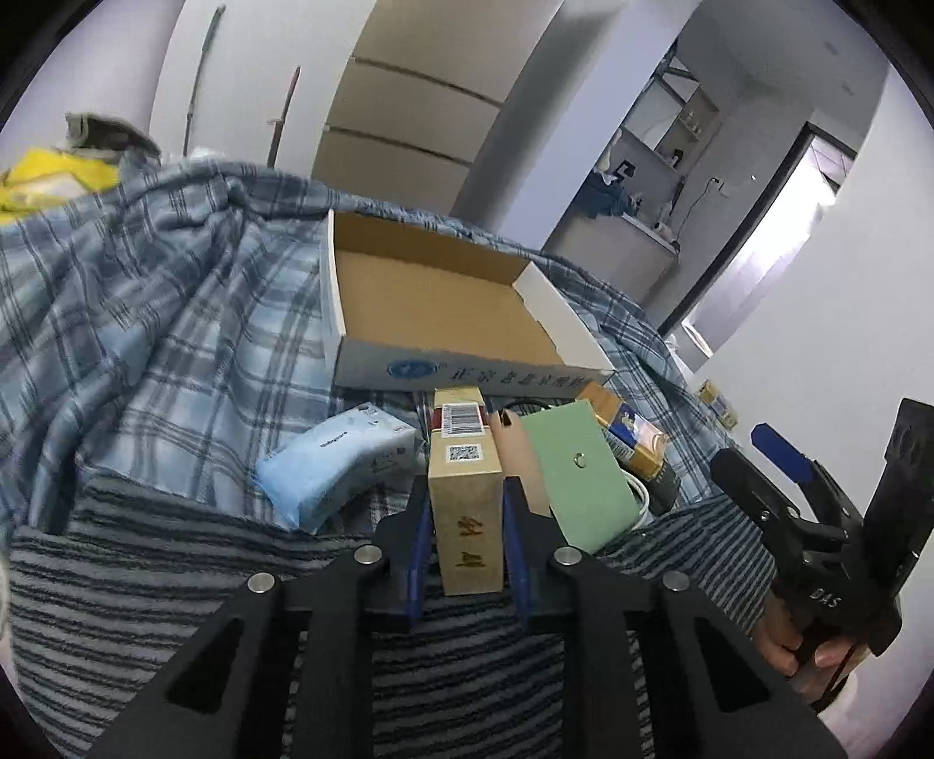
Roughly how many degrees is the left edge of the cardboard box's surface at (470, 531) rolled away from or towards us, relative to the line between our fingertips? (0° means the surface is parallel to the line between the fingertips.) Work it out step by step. Normal (right, down, forward): (0.07, 0.27, -0.96)
Line between the fingertips: (1.00, 0.01, 0.01)
Result: 4° towards.
